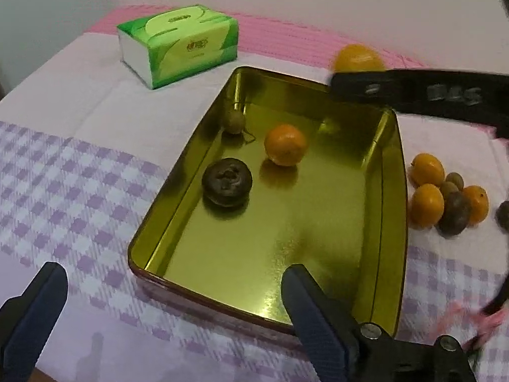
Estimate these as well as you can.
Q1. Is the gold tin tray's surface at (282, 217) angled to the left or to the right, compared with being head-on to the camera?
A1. Right.

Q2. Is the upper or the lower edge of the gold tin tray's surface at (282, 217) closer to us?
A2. Lower.

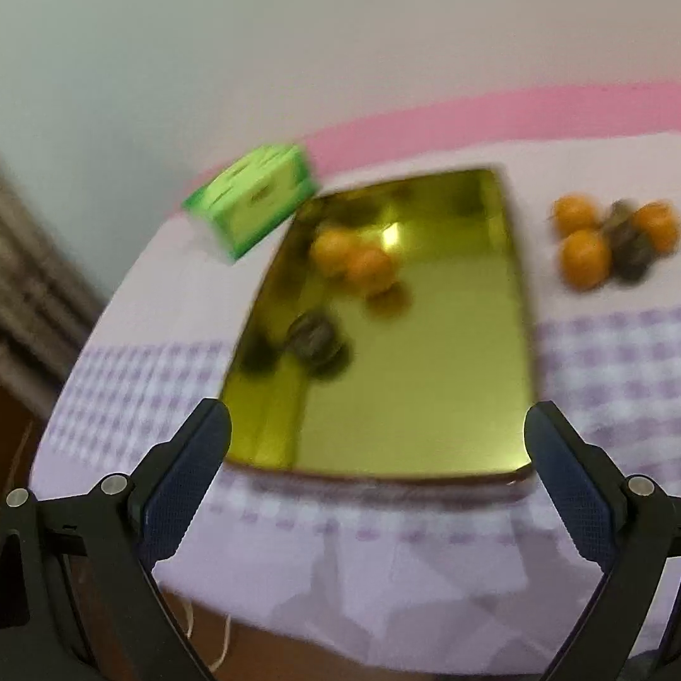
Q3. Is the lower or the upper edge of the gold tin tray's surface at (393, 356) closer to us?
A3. Lower.

